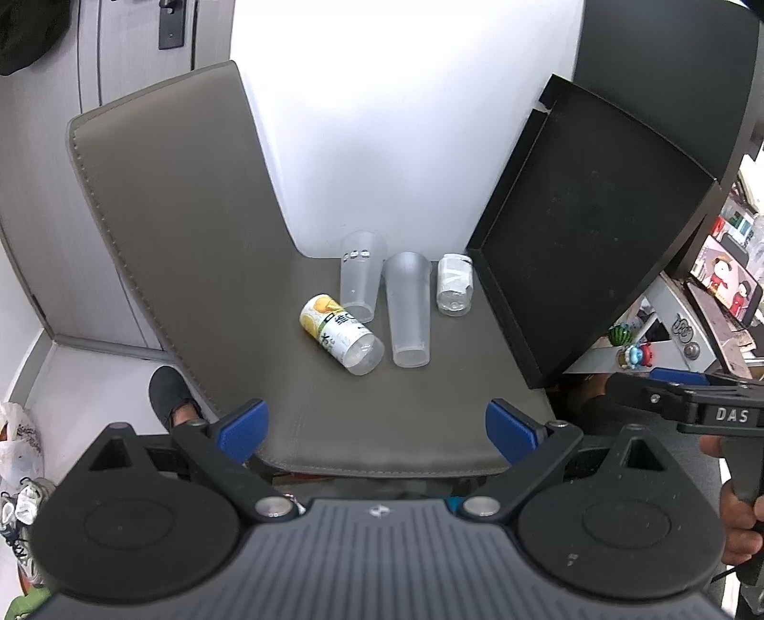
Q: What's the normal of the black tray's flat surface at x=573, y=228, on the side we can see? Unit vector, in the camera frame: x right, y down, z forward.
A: x=-0.95, y=-0.06, z=-0.29
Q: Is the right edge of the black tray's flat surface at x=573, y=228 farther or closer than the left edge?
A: Closer.
